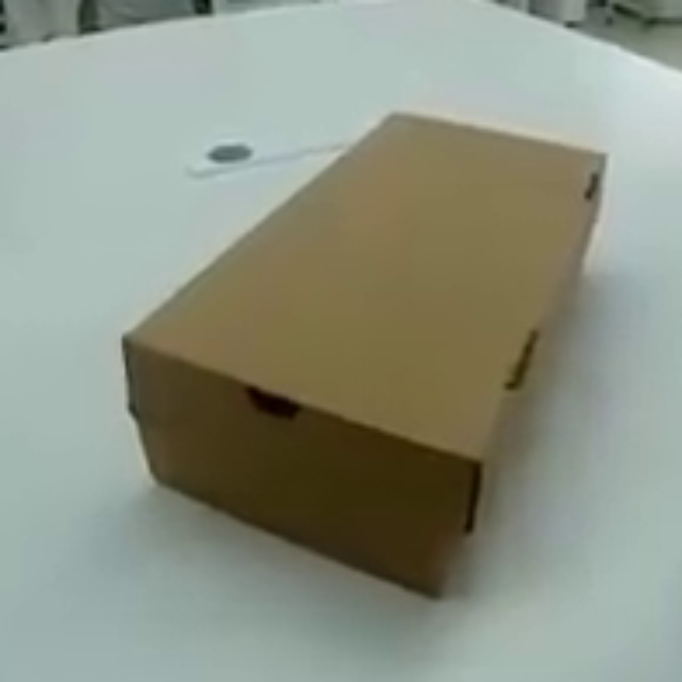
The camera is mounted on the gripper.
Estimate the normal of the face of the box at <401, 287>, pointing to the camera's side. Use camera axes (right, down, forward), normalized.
(0.01, -0.79, -0.62)

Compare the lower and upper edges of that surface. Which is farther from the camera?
upper

